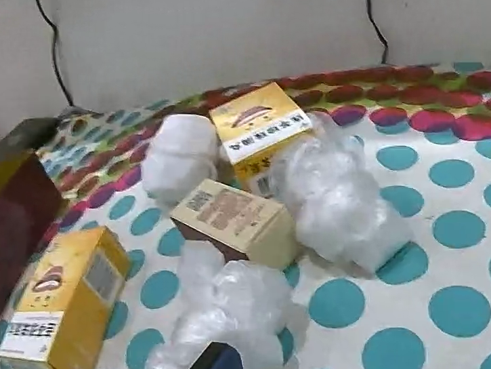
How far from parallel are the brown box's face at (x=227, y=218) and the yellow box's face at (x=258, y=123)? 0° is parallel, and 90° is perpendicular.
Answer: 2°.
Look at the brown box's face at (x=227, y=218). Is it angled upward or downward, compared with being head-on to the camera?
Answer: Up.
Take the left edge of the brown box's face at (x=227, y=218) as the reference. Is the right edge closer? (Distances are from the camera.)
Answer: Yes.
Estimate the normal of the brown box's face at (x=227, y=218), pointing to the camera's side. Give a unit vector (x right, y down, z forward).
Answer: x=-0.39, y=-0.74, z=-0.55
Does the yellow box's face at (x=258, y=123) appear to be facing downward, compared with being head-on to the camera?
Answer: No.
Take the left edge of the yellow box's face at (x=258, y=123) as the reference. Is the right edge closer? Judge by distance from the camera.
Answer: Yes.
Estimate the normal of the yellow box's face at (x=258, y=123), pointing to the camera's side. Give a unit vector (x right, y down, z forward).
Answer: x=-0.36, y=-0.76, z=-0.54
